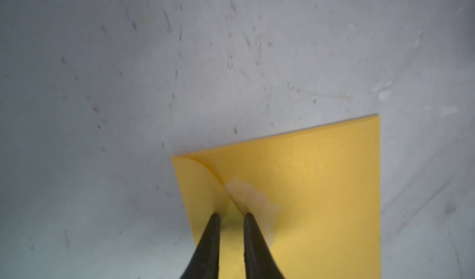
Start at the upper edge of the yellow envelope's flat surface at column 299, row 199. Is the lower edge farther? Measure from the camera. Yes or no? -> Yes.
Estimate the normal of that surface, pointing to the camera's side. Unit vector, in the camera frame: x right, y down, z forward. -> x=0.04, y=0.27, z=-0.96
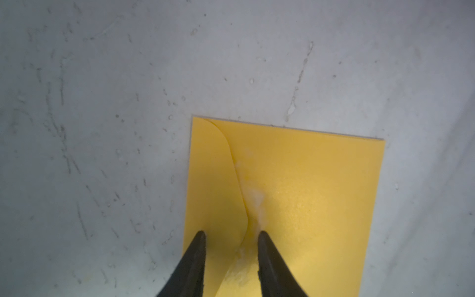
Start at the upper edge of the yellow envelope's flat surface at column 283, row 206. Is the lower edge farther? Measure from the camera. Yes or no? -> Yes.
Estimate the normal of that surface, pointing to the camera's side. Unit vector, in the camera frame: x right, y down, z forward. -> x=0.05, y=0.10, z=-0.99
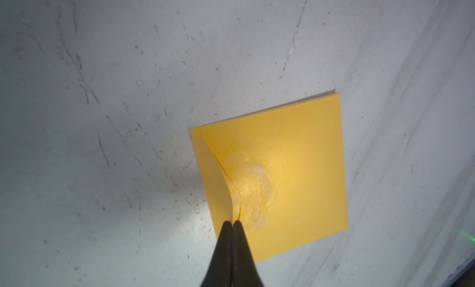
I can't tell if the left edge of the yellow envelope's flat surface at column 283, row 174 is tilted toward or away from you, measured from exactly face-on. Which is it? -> Toward.
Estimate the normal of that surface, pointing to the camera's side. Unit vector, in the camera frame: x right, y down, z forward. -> x=0.22, y=0.20, z=-0.95
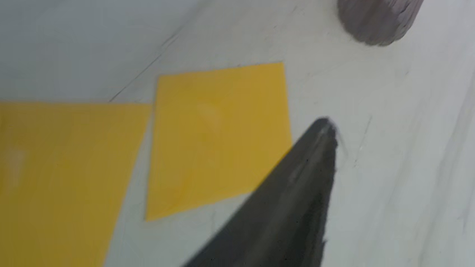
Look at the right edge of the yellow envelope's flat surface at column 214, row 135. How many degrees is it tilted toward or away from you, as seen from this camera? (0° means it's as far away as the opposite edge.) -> 5 deg away.
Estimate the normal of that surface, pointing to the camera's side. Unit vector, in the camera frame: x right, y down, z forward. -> x=0.12, y=-0.35, z=-0.93
